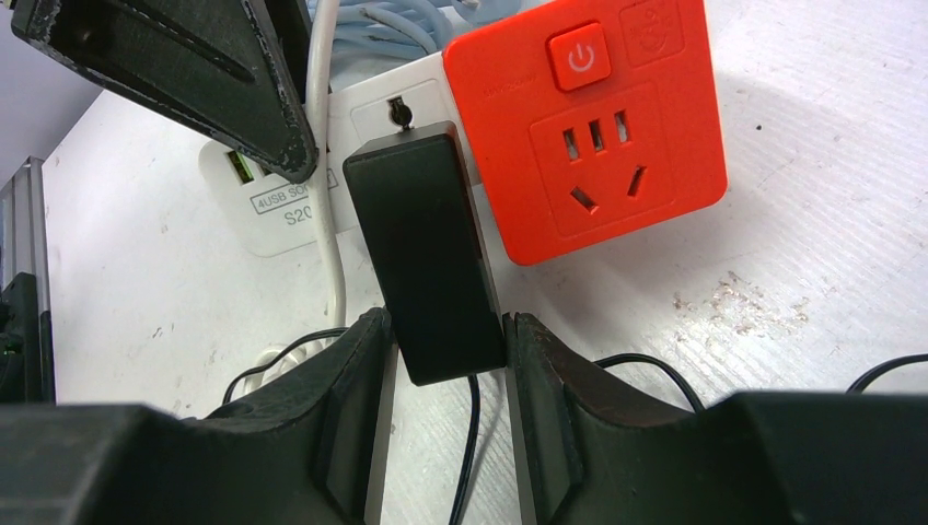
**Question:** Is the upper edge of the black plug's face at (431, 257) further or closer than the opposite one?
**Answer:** closer

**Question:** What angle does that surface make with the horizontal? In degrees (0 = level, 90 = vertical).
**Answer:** 46 deg

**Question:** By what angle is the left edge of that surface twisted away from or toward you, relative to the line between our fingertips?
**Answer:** away by 2 deg

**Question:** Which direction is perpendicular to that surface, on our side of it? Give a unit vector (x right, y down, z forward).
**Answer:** (-0.02, 0.29, -0.96)

